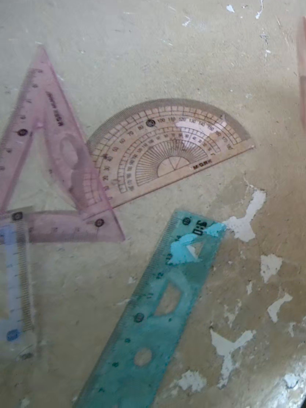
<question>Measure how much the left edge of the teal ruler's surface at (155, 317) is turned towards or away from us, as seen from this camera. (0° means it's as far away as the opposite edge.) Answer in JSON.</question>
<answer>{"direction": "away", "degrees": 20}</answer>
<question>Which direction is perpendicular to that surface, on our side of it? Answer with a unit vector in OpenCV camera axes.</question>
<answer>(-0.35, -0.26, -0.90)</answer>
